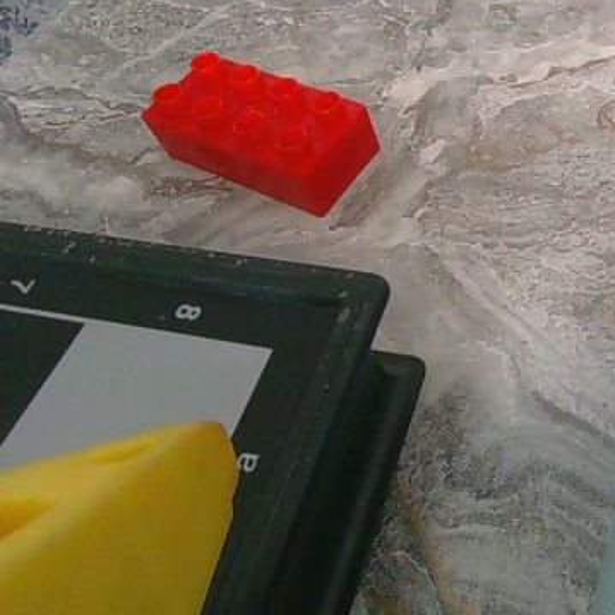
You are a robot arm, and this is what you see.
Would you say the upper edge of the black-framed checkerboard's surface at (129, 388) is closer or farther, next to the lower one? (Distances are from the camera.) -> farther
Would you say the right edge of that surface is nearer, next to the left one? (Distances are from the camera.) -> yes
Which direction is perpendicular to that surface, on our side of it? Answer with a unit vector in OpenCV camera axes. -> [-0.33, -0.49, -0.81]
